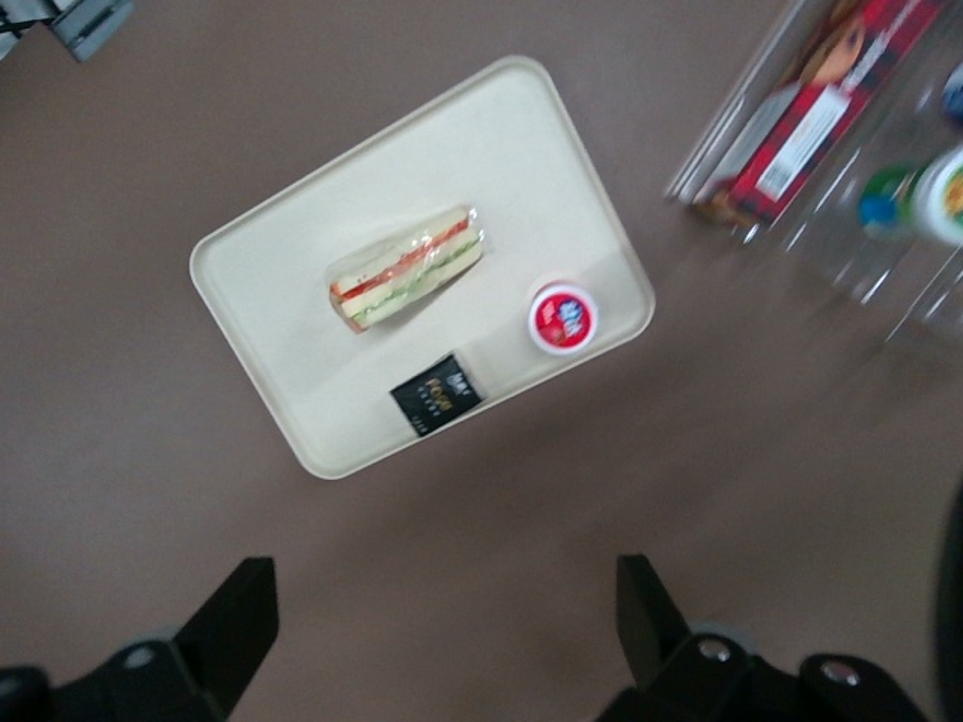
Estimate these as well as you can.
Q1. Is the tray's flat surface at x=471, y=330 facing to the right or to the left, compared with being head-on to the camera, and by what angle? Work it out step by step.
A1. Normal (right, down, forward): [-0.09, 0.21, -0.97]
Result: 6° to the left

